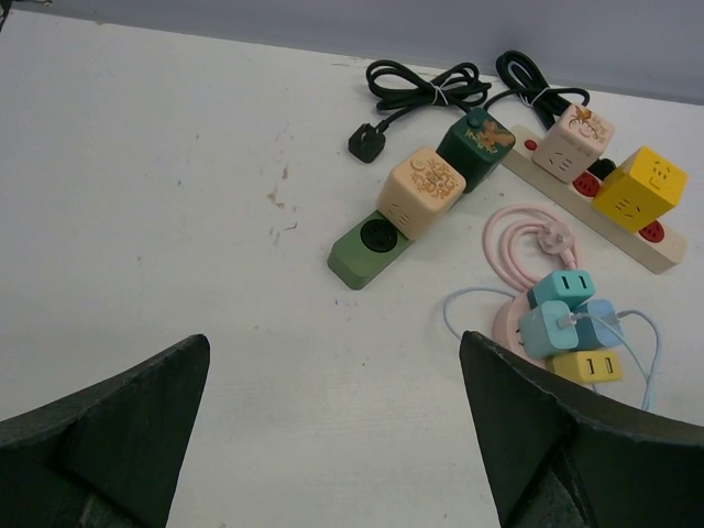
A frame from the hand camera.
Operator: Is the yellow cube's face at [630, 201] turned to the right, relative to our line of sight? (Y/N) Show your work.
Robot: Normal (right, down, forward): x=-0.60, y=0.66, z=-0.45
Result: N
